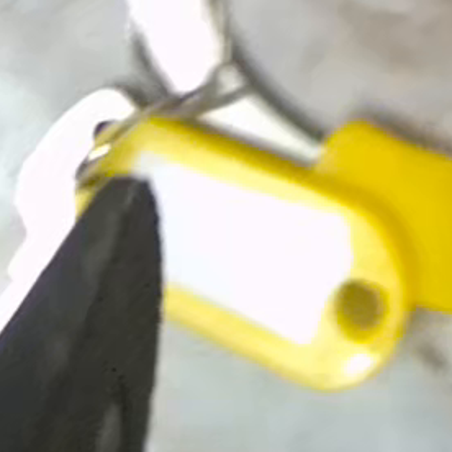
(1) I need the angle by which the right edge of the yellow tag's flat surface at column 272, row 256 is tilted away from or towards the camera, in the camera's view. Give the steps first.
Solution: Normal (right, down, forward): (-0.34, 0.15, -0.93)
Result: 18° towards the camera
